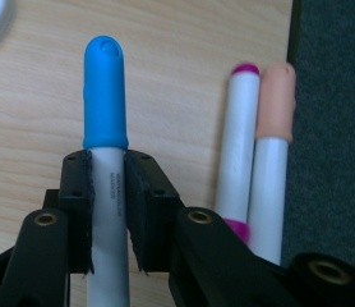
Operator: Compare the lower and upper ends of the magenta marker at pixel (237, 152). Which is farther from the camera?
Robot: The upper end
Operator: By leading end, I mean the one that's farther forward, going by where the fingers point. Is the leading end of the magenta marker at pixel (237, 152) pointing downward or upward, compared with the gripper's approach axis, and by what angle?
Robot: 56° upward
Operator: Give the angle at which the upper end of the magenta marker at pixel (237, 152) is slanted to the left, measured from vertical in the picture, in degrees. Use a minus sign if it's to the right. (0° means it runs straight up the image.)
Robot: -5
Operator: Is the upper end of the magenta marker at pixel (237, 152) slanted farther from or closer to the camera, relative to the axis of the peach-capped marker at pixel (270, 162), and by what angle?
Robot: 0°
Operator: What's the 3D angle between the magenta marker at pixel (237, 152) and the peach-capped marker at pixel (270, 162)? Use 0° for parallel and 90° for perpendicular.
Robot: 1°
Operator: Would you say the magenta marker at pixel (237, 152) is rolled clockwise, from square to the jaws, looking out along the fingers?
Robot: Yes
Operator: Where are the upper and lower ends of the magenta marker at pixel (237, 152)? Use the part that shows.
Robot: (245, 63) and (229, 238)
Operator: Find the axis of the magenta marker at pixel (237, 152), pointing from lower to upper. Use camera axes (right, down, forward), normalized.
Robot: x=0.14, y=-0.93, z=0.33
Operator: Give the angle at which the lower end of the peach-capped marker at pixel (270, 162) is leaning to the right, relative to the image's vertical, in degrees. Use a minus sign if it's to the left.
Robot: -5
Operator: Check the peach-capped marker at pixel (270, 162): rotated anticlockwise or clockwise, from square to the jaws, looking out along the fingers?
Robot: Clockwise
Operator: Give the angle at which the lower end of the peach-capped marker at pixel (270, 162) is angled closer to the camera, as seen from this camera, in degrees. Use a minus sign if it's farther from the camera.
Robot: 20
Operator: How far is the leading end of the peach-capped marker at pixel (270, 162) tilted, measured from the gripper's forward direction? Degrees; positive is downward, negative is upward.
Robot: -57
